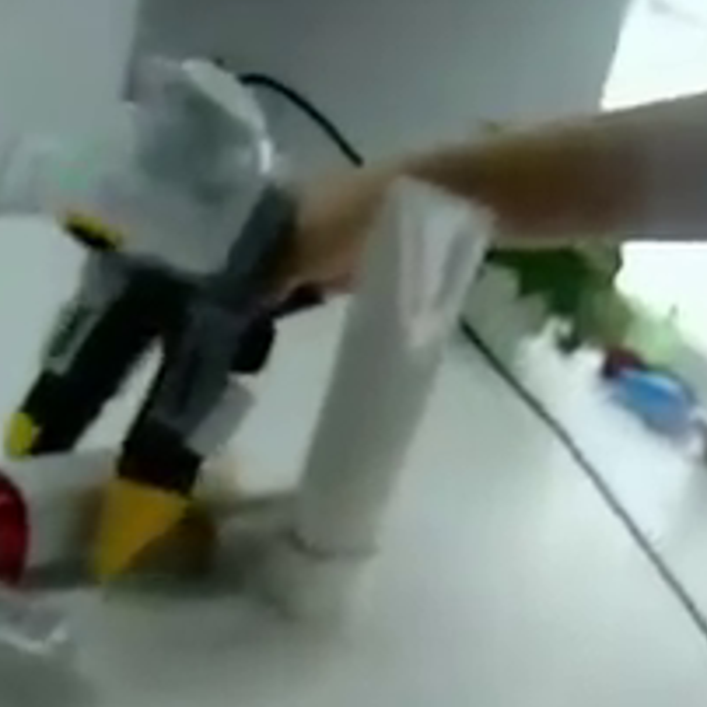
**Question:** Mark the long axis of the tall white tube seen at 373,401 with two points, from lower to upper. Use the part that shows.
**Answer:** 298,614 and 439,190

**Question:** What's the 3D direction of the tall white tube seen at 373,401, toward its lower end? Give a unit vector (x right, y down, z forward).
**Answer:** (-0.30, 0.93, 0.20)

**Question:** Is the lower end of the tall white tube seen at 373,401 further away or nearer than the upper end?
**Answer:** Further away

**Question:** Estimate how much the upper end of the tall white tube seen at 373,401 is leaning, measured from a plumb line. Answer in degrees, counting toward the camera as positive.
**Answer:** -2

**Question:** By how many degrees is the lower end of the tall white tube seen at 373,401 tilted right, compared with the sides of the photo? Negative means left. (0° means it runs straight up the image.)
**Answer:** -18

